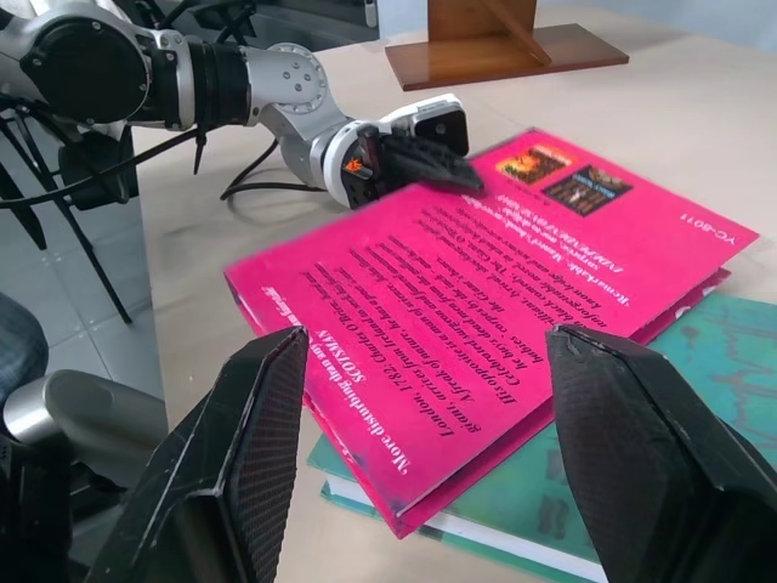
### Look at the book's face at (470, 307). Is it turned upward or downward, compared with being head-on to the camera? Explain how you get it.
Normal (right, down, forward): [-0.08, -0.73, -0.68]
Result: upward

